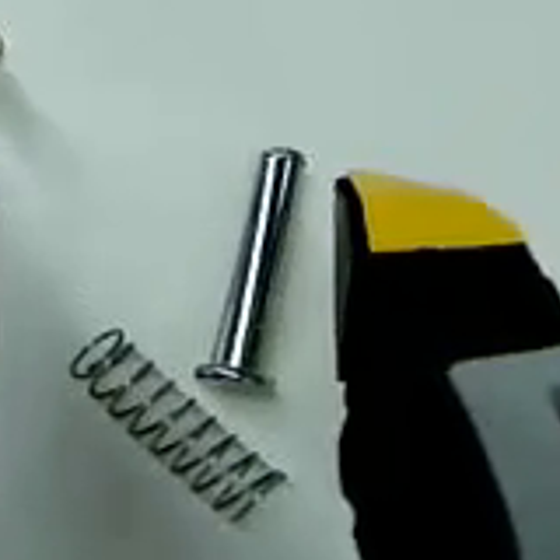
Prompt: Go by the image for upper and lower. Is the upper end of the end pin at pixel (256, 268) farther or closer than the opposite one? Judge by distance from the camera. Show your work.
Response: Ends: upper (283, 149); lower (226, 384)
Axis, lower to upper (right, down, forward): (0.19, -0.95, 0.24)
Result: Farther

